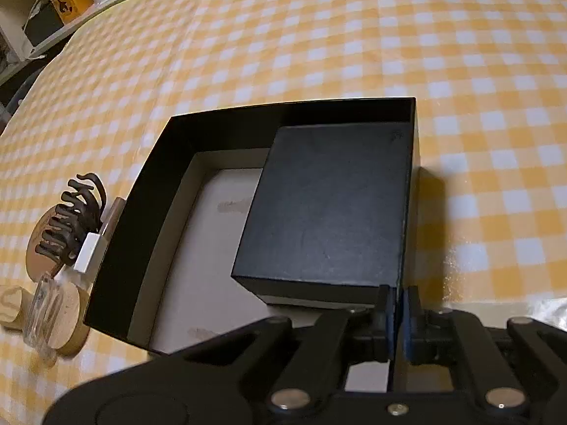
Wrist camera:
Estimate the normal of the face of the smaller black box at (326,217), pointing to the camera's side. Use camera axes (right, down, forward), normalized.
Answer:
[-0.37, -0.50, -0.79]
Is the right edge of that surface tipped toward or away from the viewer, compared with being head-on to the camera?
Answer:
Toward
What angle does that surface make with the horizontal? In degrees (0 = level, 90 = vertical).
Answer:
3 deg
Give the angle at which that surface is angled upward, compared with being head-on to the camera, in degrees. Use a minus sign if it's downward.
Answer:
30
